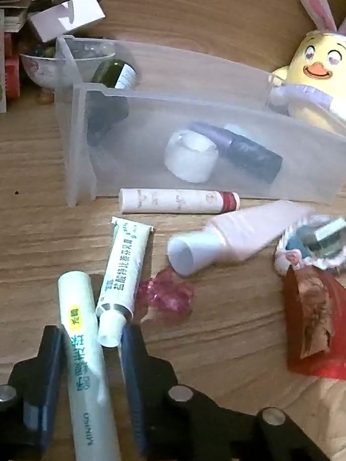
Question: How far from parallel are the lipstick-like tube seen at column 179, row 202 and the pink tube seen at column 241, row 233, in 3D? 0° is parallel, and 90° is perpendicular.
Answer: 23°

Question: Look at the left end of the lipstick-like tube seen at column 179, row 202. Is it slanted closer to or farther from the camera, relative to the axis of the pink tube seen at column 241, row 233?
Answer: farther

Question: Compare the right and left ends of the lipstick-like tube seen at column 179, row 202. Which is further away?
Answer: right

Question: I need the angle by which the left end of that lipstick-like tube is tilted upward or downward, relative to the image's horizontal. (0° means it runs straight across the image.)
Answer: up by 2°

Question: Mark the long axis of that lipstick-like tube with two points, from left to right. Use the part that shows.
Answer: column 118, row 201 and column 240, row 204

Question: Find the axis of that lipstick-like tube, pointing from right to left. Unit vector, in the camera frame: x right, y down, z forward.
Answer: [-0.92, 0.01, -0.40]

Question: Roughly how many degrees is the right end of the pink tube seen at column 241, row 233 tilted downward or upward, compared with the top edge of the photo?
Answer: up by 23°

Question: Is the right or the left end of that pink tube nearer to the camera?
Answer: left

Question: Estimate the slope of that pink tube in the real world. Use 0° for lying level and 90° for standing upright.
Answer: 4°

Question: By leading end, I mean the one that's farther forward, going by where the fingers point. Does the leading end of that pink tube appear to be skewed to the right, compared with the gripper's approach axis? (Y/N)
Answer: Y

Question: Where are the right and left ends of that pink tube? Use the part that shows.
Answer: column 312, row 202 and column 168, row 263

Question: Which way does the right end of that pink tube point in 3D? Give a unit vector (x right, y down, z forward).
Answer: [0.72, -0.23, 0.66]

